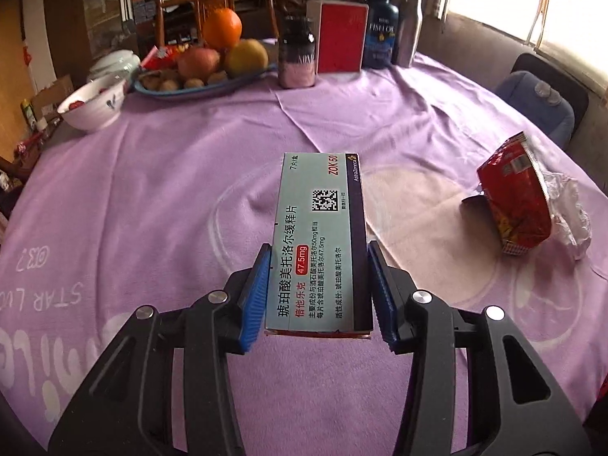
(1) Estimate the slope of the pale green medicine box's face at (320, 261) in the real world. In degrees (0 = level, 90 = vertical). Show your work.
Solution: Normal (right, down, forward): (-0.11, -0.48, -0.87)
Up: (0.02, -0.58, -0.81)
Result: 10 degrees
